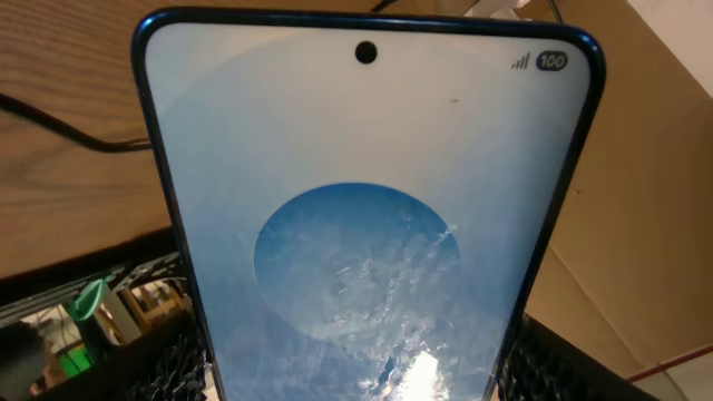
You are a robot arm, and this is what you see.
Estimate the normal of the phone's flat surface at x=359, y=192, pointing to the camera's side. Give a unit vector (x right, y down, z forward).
(-0.03, 0.41, -0.91)
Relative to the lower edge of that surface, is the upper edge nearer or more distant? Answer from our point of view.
nearer
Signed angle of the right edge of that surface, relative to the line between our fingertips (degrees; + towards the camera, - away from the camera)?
1
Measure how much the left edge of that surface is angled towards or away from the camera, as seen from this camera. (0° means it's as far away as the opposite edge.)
away from the camera by 1 degree
